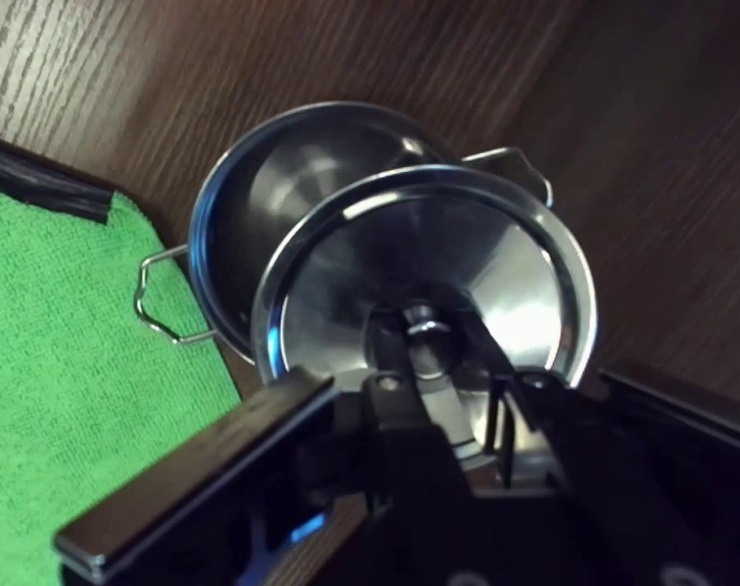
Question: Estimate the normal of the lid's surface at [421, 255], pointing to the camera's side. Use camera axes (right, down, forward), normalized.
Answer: [0.06, 0.32, -0.94]

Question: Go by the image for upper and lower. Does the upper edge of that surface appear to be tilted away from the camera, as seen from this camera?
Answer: No.

